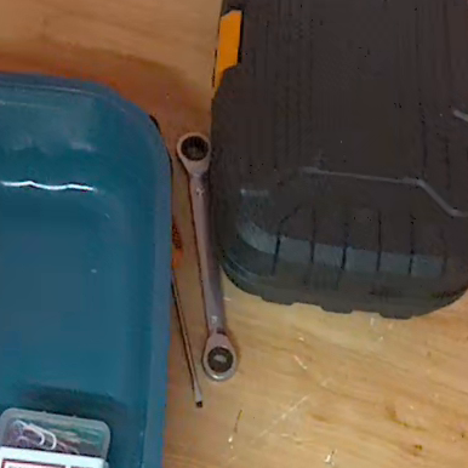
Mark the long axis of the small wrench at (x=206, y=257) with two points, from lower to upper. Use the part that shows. (x=222, y=381) and (x=191, y=133)
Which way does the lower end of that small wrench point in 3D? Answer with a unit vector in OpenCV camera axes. (0.13, 0.90, -0.42)
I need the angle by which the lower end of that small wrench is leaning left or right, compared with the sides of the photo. 7° right
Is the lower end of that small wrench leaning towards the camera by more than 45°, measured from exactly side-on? no
